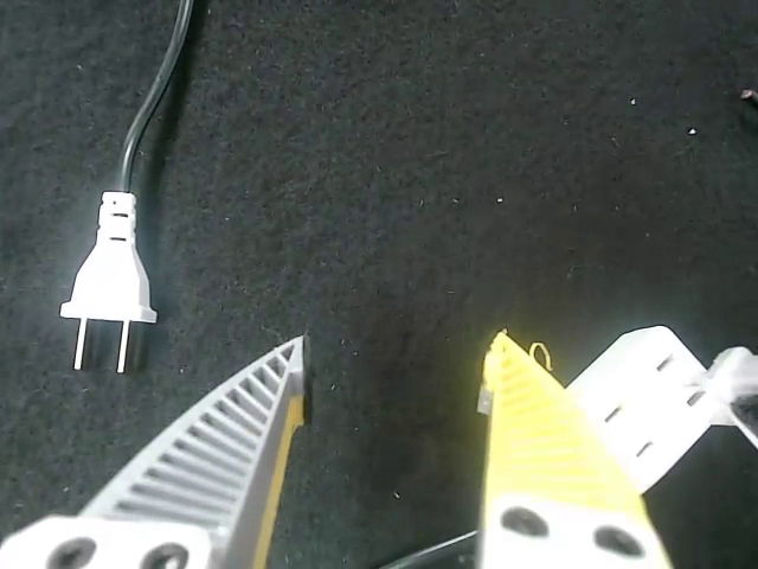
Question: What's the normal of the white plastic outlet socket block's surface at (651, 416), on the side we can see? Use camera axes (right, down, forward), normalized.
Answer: [0.02, -0.27, -0.96]

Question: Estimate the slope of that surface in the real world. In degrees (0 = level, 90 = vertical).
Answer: 4 degrees

